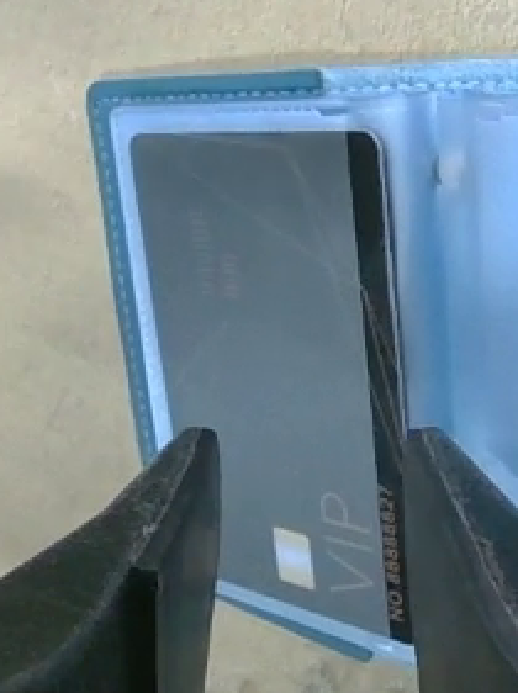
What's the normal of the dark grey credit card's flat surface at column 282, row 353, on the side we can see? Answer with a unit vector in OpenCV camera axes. [-0.65, 0.31, -0.69]
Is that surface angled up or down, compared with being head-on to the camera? down
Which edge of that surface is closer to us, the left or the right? right
